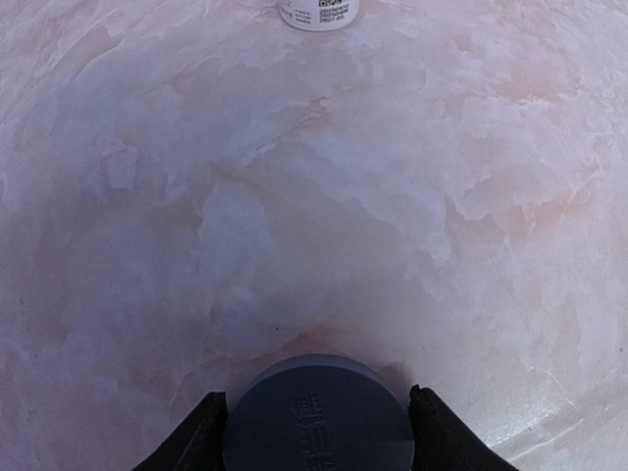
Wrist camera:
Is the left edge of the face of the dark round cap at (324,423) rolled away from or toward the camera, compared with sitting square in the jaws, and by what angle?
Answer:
1 deg away.
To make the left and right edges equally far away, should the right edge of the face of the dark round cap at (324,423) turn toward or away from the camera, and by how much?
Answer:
0 deg.
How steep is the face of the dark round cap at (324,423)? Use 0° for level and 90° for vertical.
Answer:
6 deg.
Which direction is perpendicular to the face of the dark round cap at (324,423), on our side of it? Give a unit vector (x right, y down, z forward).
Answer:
(-0.03, -0.30, -0.95)
